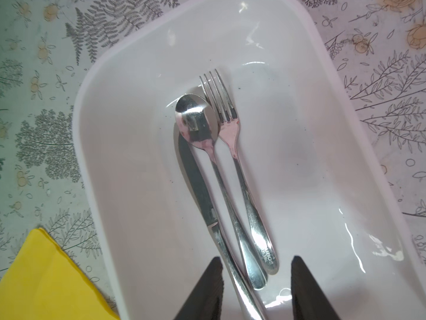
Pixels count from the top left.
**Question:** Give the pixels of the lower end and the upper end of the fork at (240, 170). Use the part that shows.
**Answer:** (270, 275) and (212, 70)

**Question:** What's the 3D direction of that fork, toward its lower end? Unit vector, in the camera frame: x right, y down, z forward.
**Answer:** (0.27, 0.95, -0.15)

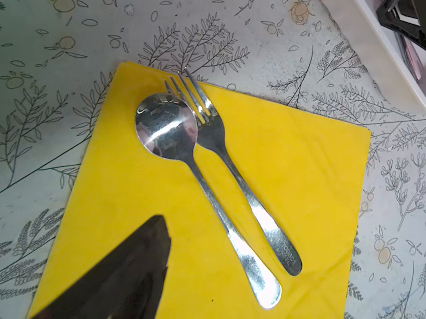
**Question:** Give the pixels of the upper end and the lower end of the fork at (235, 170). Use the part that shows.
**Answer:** (180, 73) and (296, 275)

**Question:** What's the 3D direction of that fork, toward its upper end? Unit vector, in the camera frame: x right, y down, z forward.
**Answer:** (-0.54, -0.84, -0.11)

